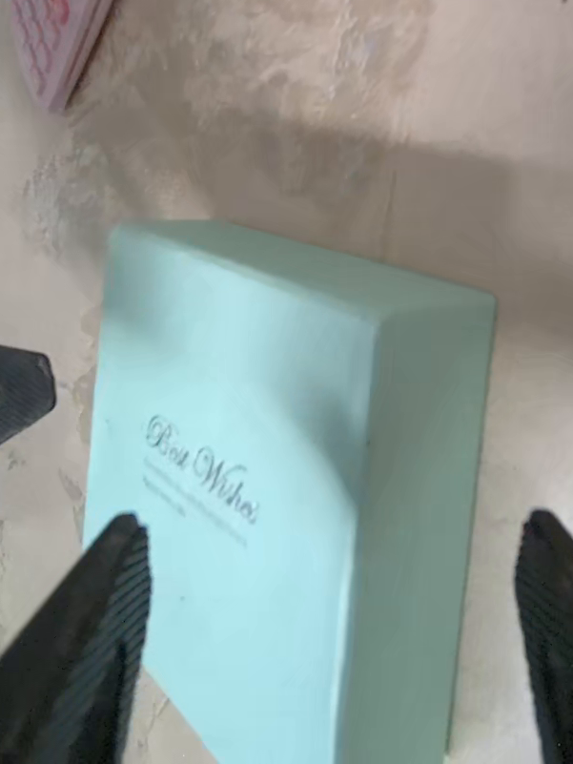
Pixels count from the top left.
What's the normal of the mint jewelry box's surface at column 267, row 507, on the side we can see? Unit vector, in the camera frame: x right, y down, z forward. [-0.70, 0.15, -0.70]
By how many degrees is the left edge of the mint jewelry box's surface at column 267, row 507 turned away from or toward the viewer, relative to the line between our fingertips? 40° away
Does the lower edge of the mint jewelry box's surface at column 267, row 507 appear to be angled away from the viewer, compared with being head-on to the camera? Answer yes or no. yes
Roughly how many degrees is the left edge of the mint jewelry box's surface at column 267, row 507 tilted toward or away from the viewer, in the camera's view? 48° away
